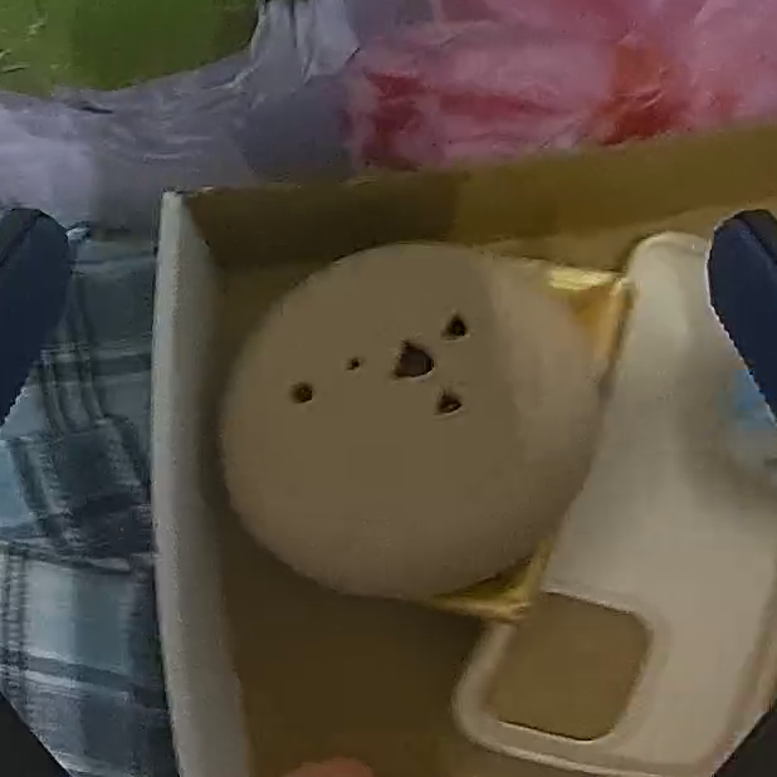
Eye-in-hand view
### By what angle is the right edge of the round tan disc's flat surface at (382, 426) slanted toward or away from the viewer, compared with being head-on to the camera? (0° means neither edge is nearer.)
Toward by 12°

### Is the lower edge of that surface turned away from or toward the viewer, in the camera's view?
Toward

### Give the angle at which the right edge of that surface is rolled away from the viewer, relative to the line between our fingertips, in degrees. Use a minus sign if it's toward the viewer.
-12

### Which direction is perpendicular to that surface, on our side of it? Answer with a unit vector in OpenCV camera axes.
x=-0.19, y=-0.32, z=-0.93

